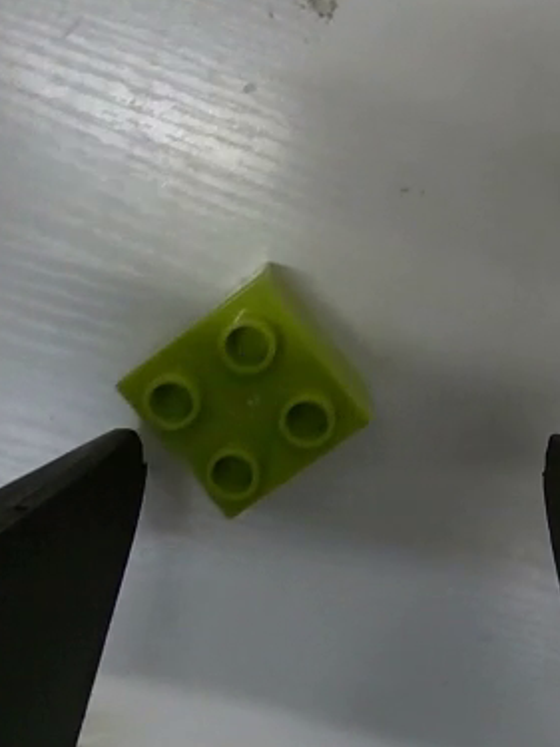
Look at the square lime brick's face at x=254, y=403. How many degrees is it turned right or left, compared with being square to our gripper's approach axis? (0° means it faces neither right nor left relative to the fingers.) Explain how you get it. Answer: Normal (right, down, forward): [-0.07, 0.25, -0.96]
Fingers: [0.08, -0.78, 0.62]
Result: 3 degrees right.
